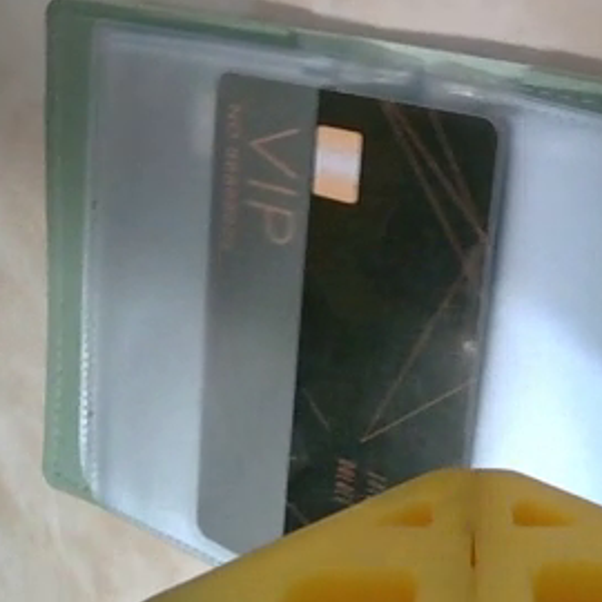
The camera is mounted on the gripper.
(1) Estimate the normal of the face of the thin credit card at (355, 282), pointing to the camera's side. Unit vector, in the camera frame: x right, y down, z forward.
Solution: (-0.66, 0.22, -0.72)
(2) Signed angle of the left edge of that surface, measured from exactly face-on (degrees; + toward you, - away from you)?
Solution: -39
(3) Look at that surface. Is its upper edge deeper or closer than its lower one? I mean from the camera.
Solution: closer
